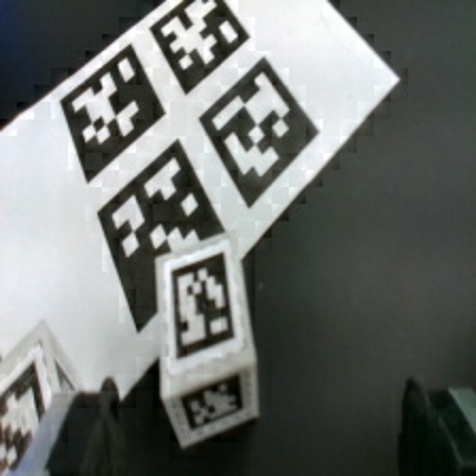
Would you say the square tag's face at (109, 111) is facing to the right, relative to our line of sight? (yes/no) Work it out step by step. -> Normal (right, down, forward): x=-0.08, y=-0.58, z=-0.81
Result: no
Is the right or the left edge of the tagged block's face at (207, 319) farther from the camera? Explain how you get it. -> Normal (right, down, forward): x=-0.08, y=-0.59, z=-0.80
Result: left
